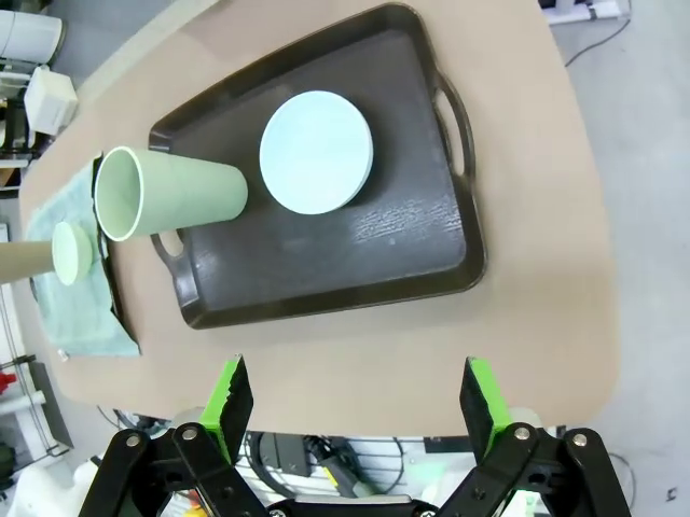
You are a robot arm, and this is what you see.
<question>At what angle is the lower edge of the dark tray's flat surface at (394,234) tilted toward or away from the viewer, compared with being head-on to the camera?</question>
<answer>away by 4°</answer>
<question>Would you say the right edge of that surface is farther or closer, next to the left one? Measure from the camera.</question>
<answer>closer</answer>
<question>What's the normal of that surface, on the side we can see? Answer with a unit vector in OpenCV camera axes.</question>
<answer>(-0.41, 0.13, -0.90)</answer>
